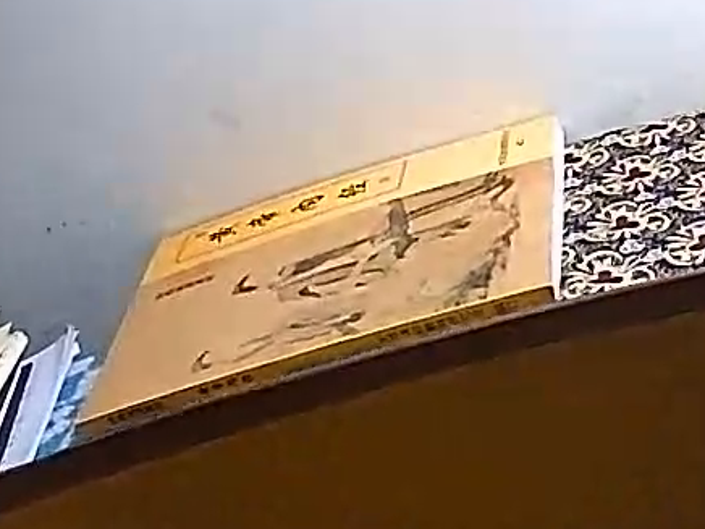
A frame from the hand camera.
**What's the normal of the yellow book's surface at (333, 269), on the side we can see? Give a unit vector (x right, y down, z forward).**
(-0.40, -0.79, -0.45)

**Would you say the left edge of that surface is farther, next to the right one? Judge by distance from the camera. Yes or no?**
Yes

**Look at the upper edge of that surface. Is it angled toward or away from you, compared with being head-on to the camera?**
Away from me

